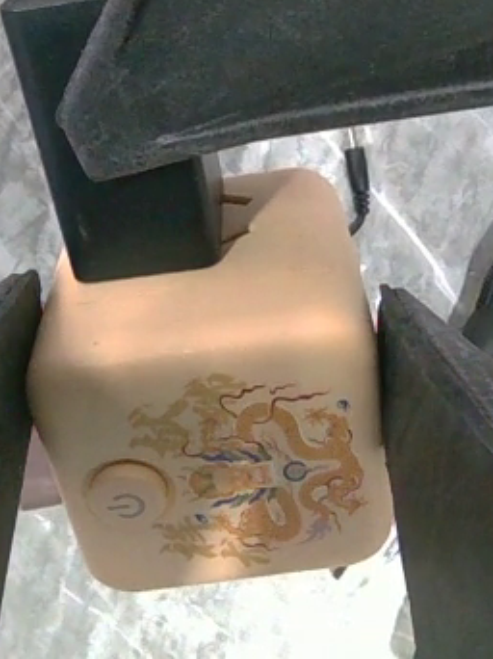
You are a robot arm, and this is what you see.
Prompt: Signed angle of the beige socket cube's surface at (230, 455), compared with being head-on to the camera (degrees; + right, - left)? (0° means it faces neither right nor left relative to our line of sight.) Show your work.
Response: Normal (right, down, forward): (0.00, 0.51, -0.86)
Result: -1

